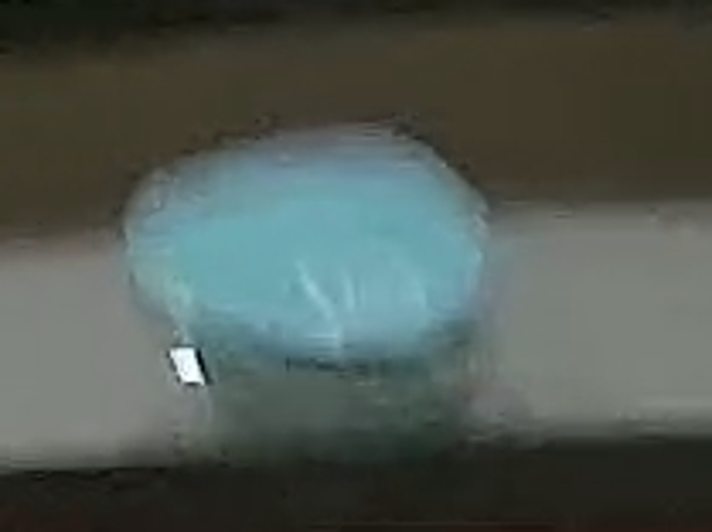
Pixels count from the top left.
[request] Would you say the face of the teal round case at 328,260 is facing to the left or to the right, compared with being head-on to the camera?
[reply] to the left
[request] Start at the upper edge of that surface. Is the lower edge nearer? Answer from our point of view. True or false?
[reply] true
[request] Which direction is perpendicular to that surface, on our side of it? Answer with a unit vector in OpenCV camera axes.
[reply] x=-0.13, y=-0.88, z=-0.46
